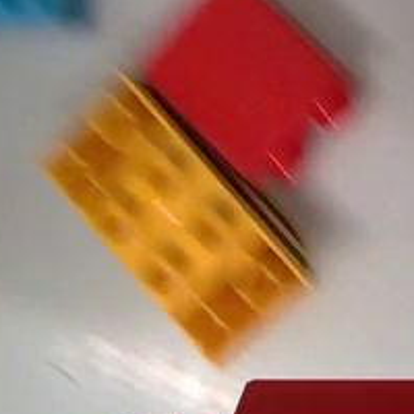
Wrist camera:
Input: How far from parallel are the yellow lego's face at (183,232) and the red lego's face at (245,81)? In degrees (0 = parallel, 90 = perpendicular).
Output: 1°
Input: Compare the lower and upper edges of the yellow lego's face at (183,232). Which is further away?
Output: Lower
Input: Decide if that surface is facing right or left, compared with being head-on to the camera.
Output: Left
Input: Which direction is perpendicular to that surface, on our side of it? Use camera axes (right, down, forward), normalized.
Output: [-0.37, 0.16, -0.92]
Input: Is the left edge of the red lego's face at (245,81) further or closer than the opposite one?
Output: Further
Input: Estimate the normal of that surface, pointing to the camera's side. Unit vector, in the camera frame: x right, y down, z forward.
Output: [-0.37, 0.14, -0.92]
